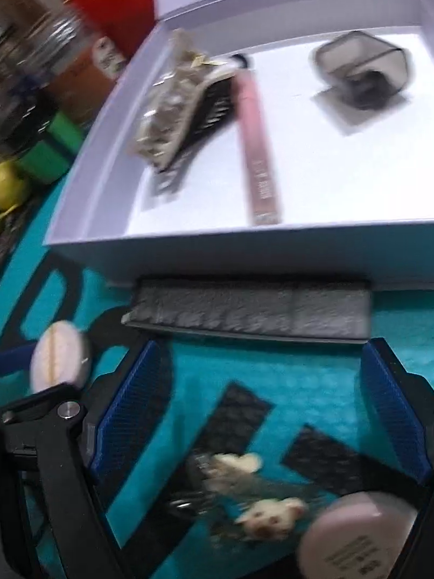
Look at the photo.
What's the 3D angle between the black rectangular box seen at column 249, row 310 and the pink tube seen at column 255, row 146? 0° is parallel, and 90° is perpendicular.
76 degrees

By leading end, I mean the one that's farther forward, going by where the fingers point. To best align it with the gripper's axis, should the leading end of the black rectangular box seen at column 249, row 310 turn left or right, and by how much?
Turn it right by 71 degrees

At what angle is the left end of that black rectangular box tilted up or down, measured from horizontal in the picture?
Up by 2 degrees

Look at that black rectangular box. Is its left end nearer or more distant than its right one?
More distant

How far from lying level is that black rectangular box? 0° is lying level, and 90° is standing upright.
0 degrees

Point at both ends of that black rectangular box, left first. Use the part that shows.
column 126, row 303 and column 371, row 312

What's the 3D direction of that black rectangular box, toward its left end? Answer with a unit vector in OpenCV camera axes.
[-0.89, -0.02, 0.46]

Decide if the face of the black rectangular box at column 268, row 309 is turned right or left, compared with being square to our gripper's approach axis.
Left

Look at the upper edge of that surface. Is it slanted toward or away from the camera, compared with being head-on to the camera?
Away from the camera

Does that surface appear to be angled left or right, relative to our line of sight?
Left

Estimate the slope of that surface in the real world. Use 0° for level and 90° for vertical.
0 degrees

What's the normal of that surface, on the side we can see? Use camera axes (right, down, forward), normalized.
[-0.44, -0.28, -0.85]

